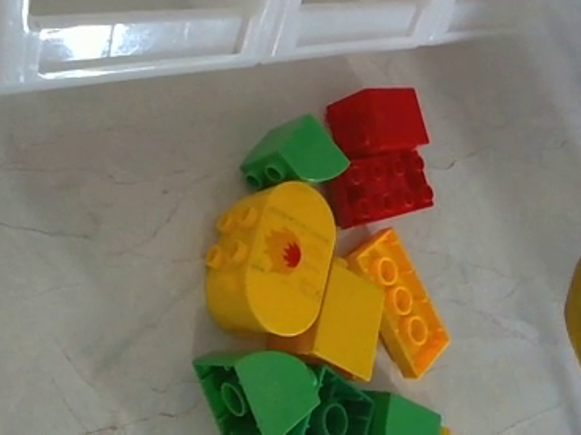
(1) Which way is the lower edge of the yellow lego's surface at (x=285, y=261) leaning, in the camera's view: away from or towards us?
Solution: towards
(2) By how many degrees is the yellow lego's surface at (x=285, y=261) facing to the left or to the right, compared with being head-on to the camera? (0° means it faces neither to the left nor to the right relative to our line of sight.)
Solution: right by 36 degrees
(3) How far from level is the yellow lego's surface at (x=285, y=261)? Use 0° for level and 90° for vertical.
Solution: 1 degree
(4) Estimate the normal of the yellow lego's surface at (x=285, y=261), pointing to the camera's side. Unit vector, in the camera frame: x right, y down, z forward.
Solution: [0.60, -0.18, -0.78]
